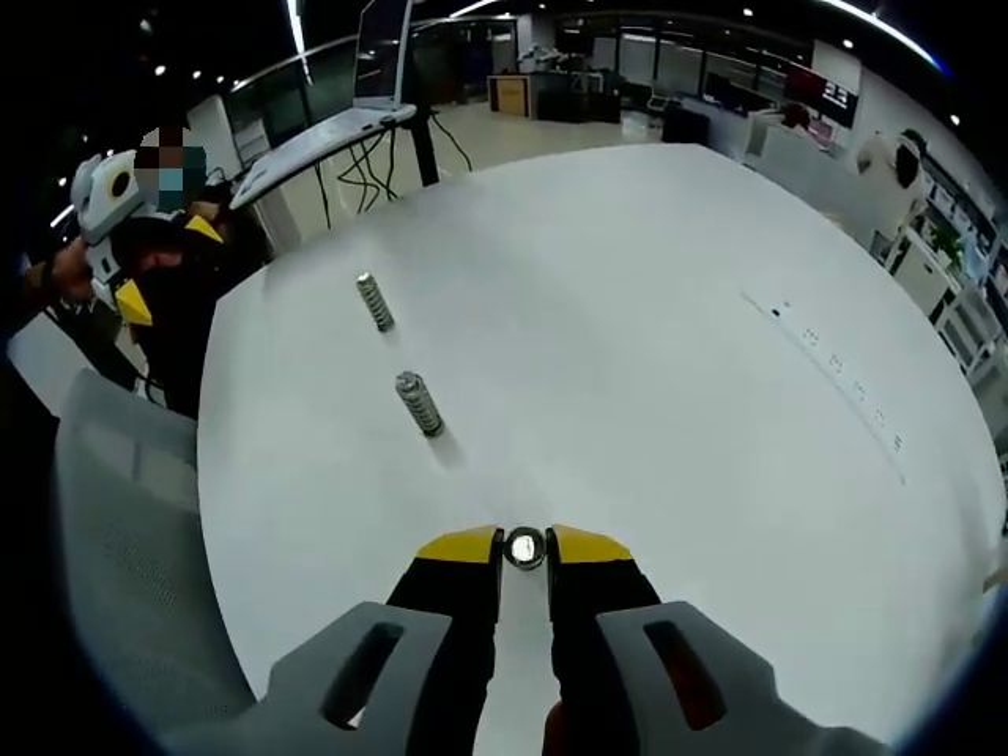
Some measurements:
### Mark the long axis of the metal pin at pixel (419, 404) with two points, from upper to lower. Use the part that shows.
(402, 373) and (437, 435)

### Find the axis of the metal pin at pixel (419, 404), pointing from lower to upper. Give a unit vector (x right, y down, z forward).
(-0.09, -0.59, -0.80)

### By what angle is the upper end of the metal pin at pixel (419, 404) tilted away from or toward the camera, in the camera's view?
Toward by 54 degrees.

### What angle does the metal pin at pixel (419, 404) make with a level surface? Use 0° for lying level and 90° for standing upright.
89 degrees.

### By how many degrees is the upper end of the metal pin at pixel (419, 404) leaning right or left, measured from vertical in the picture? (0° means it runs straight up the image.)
Left by 29 degrees.

